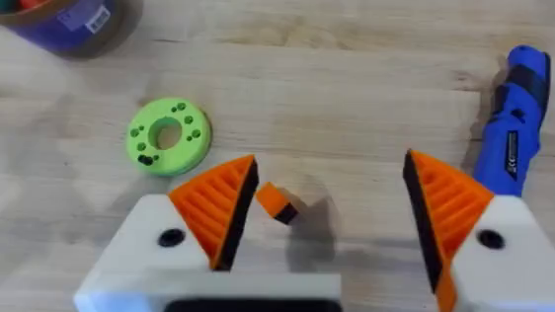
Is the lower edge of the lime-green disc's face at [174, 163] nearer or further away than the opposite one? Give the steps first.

Normal (right, down, forward): (-0.15, -0.26, -0.96)
Result: Nearer.

